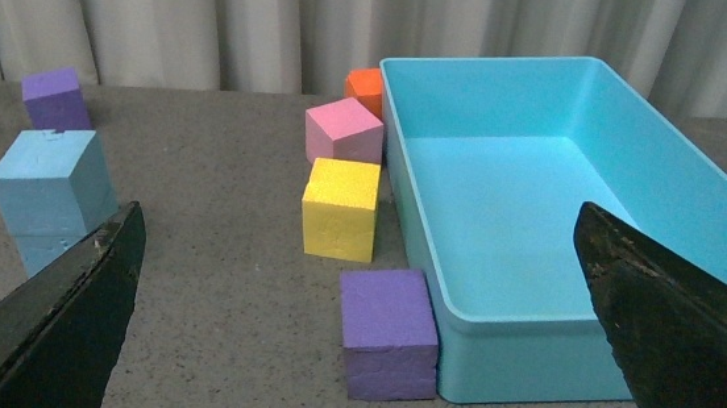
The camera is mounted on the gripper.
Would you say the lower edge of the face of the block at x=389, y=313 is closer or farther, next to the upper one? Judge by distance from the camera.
Closer.

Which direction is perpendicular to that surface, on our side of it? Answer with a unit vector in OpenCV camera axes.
[0.06, -0.72, -0.69]

